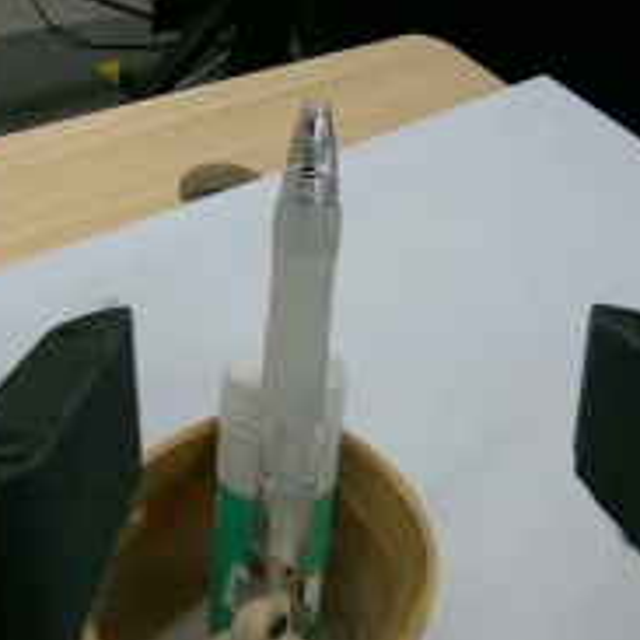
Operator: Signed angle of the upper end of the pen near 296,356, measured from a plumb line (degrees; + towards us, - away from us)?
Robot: -27
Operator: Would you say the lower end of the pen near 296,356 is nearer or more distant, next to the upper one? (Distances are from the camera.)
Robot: More distant
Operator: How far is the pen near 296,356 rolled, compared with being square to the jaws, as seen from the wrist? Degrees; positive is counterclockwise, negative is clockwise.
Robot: -5
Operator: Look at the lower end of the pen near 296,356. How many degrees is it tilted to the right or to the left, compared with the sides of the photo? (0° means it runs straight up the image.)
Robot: 5° left
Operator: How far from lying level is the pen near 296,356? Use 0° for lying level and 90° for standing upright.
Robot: 60°
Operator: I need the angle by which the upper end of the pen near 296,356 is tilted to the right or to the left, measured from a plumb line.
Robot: 15° left
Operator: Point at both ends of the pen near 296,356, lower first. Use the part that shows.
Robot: 273,622 and 319,102
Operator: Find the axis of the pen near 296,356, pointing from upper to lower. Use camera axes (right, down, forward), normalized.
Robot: [-0.09, 0.94, 0.32]
